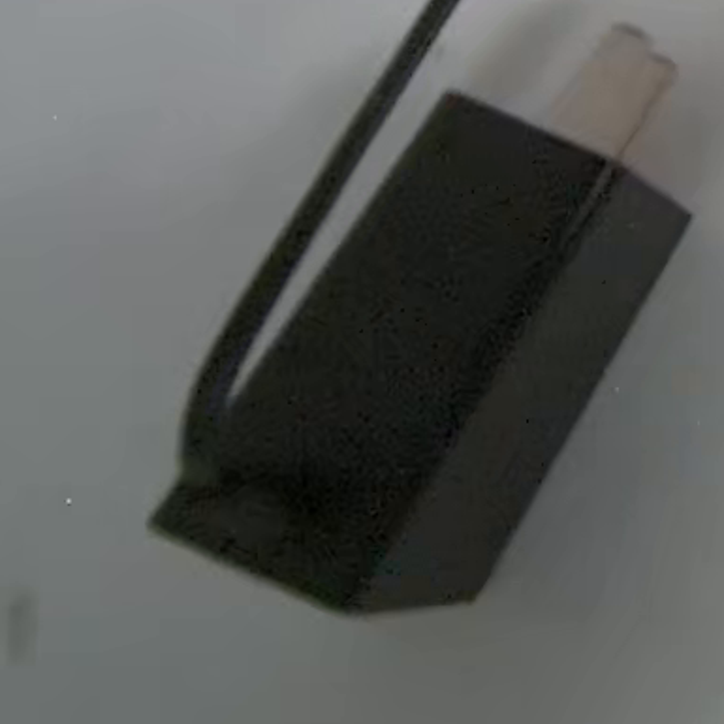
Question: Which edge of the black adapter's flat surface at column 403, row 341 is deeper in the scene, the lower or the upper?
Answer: the upper edge

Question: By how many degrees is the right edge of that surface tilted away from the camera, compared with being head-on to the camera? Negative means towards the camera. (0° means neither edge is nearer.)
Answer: -22

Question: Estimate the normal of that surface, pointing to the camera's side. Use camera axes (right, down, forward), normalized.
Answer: (-0.39, -0.15, -0.91)

